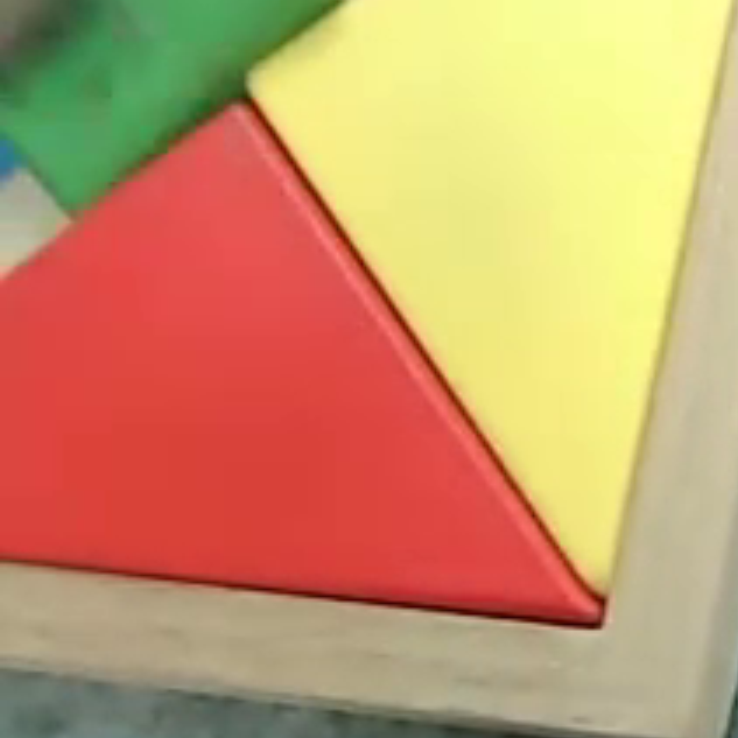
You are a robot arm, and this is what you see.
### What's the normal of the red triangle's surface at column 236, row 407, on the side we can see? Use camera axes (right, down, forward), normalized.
x=-0.51, y=-0.32, z=-0.80

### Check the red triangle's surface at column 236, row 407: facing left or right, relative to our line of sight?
Left

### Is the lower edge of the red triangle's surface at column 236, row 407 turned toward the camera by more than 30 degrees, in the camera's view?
Nope

